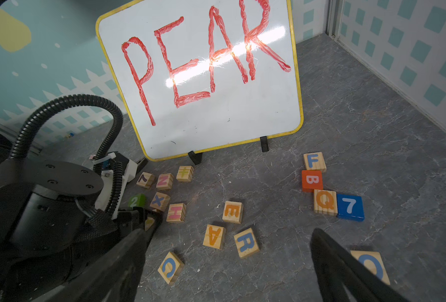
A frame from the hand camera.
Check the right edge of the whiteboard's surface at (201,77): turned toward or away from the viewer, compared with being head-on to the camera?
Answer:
toward
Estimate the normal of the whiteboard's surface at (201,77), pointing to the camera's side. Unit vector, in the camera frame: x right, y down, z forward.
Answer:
(-0.19, 0.33, -0.92)
